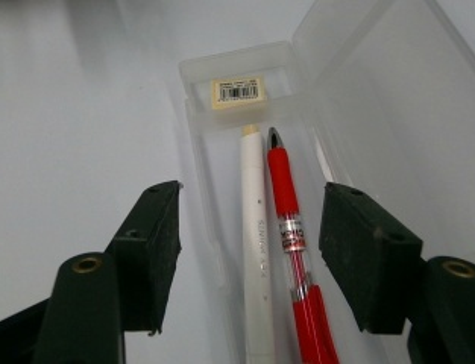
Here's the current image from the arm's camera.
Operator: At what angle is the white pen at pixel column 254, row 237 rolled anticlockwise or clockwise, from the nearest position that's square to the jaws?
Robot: 0 degrees
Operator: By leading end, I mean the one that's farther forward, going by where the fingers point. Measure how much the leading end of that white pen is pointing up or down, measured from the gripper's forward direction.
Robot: up by 51 degrees
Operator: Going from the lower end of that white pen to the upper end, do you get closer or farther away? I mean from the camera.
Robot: farther away
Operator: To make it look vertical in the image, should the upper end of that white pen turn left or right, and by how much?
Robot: turn it right by 2 degrees
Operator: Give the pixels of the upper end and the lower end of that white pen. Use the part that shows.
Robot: column 250, row 125 and column 260, row 363
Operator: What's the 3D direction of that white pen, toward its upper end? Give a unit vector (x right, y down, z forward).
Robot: [-0.02, -0.94, 0.35]
